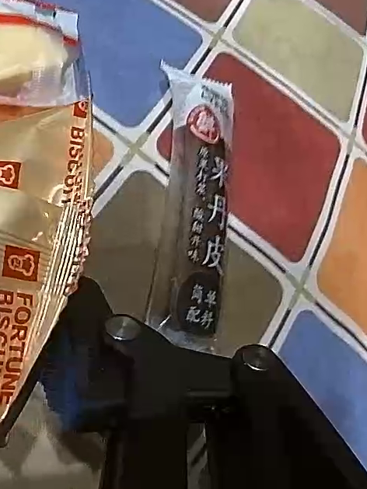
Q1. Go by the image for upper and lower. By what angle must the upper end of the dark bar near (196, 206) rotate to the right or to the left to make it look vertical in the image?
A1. turn it 5° to the left

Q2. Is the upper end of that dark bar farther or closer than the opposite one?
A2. farther

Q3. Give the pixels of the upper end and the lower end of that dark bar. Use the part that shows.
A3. (200, 64) and (177, 346)

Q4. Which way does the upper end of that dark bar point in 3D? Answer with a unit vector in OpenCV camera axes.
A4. [0.09, -0.91, 0.40]

